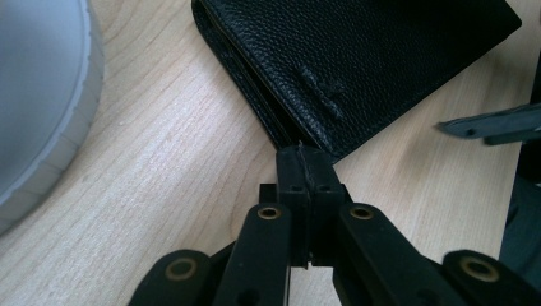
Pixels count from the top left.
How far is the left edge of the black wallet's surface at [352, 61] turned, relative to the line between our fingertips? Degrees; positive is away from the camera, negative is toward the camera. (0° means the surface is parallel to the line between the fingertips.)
-17

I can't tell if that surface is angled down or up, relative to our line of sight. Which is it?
Up

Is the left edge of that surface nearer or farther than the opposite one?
Nearer

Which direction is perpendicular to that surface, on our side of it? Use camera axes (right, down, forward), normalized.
(0.29, -0.24, -0.93)

